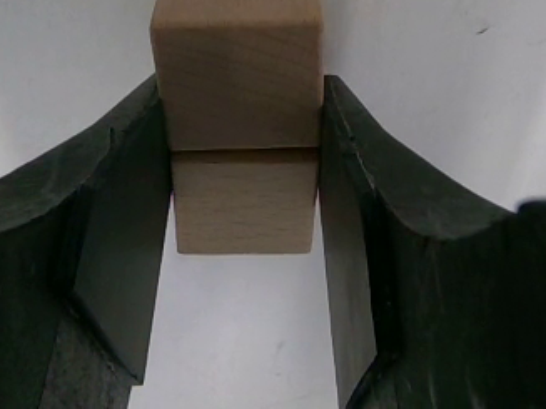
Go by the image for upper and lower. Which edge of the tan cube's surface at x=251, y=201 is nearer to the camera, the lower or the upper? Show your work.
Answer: Normal (right, down, forward): (0.00, 0.77, -0.63)
Result: Upper
